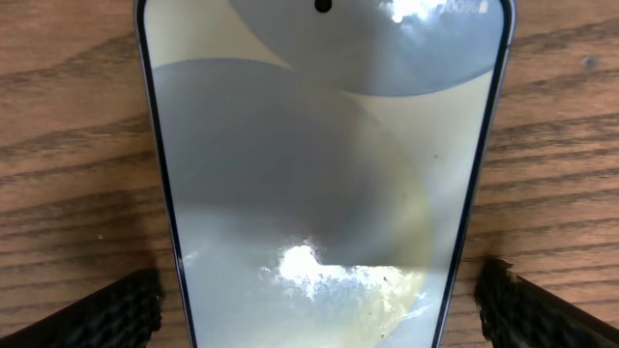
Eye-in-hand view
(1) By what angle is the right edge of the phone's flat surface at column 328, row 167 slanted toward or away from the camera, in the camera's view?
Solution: 4° away.
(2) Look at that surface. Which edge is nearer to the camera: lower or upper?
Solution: Upper.
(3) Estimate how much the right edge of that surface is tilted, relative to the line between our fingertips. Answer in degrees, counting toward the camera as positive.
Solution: -1
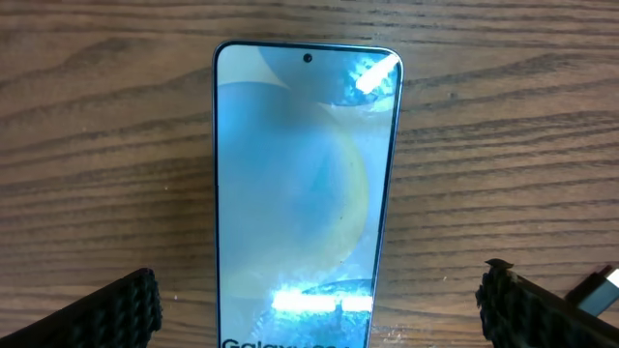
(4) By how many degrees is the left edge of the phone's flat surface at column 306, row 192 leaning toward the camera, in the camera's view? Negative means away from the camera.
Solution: -2
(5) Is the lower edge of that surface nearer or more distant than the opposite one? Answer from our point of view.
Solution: More distant.
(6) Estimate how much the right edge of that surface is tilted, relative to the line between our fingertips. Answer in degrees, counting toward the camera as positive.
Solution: 1
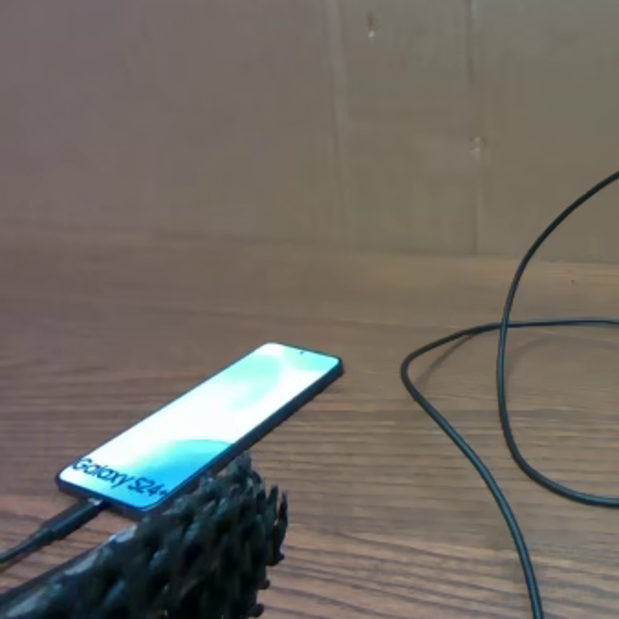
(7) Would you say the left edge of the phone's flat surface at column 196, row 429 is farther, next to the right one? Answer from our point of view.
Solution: Yep.
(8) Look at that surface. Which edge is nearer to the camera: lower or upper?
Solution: Lower.
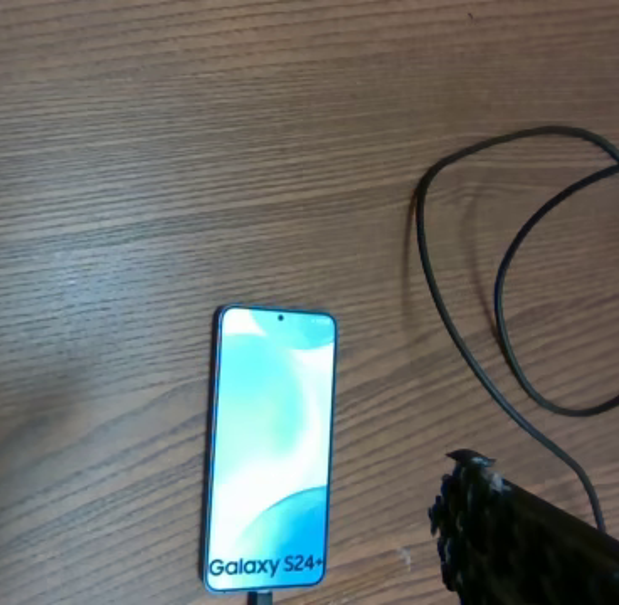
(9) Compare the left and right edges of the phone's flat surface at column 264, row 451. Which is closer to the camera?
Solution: Left.
